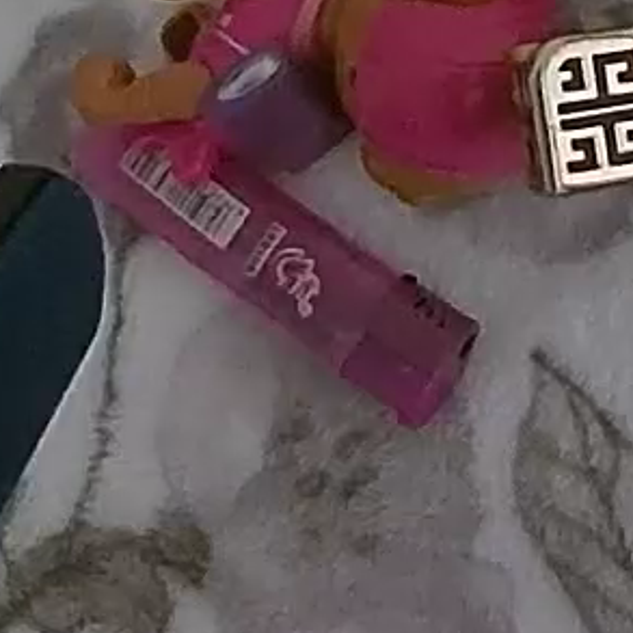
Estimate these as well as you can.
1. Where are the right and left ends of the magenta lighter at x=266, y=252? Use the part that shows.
x=458, y=380 and x=82, y=113
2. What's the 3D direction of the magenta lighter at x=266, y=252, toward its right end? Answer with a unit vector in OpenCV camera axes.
[0.77, 0.53, -0.36]
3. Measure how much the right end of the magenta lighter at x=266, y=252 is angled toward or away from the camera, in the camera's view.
25 deg toward the camera
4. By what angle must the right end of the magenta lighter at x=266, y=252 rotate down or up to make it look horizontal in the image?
Turn it 35 deg up
